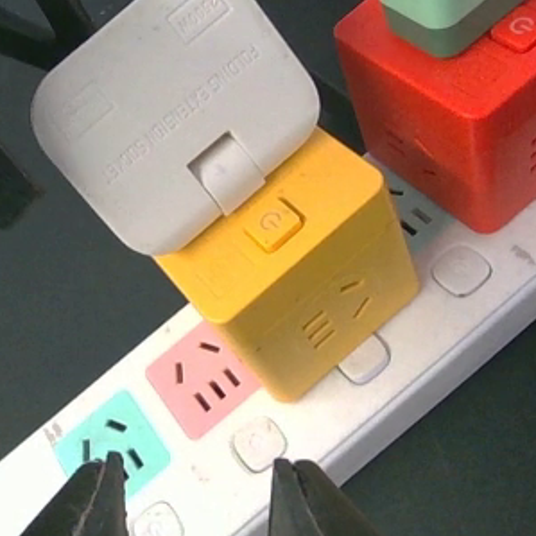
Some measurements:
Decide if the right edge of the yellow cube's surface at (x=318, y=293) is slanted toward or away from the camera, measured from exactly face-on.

away from the camera

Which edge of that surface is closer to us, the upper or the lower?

the upper edge

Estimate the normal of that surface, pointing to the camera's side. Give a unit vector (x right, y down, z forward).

[0.58, 0.57, -0.58]

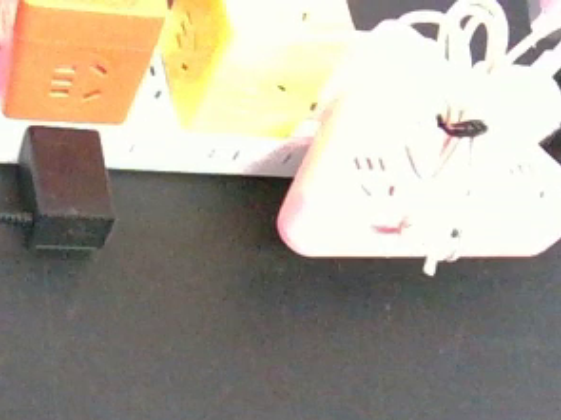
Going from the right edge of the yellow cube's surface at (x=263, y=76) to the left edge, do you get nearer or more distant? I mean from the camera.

nearer

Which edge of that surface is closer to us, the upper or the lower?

the upper edge

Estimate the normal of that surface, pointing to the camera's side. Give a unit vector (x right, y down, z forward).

[0.28, 0.82, -0.50]

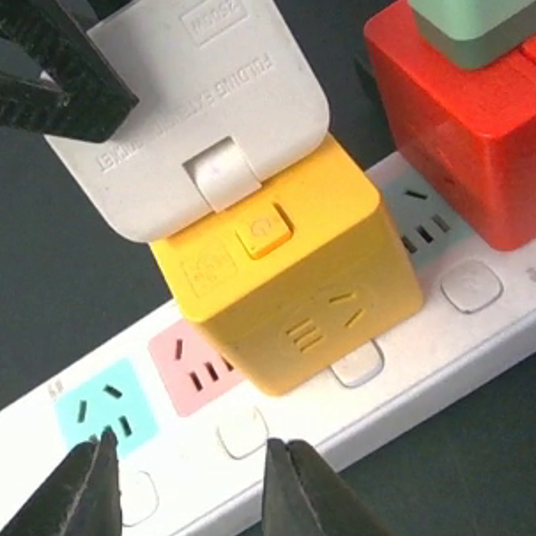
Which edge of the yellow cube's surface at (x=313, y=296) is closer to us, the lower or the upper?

the upper edge

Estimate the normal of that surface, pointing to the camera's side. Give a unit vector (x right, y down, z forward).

[0.47, 0.67, -0.58]

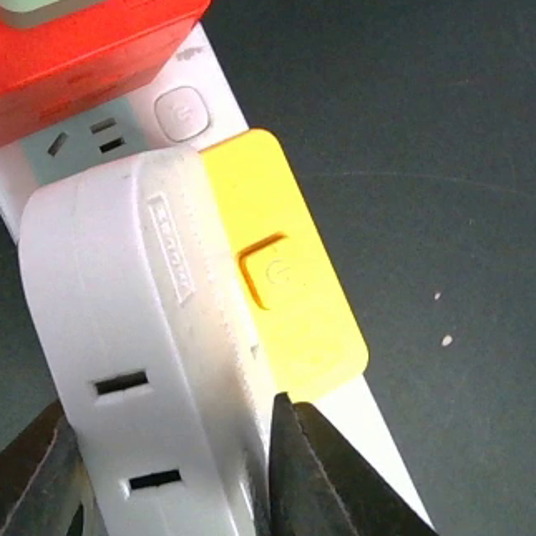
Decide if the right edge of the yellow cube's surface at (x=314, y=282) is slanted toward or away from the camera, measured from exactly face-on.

away from the camera

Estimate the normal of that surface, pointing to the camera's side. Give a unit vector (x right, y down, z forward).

[0.39, -0.01, -0.92]

